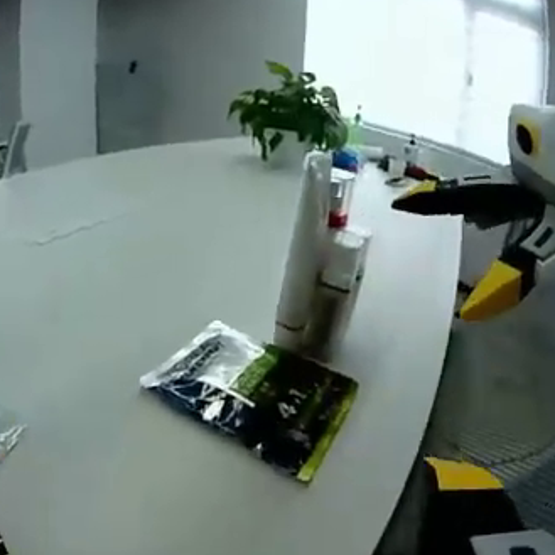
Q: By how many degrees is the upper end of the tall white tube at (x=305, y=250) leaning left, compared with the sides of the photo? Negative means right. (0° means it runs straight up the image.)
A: -11
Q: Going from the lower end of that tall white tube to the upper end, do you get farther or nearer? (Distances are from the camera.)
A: nearer
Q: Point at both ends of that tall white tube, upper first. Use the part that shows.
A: (x=322, y=152) and (x=284, y=348)
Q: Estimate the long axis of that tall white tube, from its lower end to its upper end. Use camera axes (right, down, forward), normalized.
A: [0.16, -0.86, -0.48]
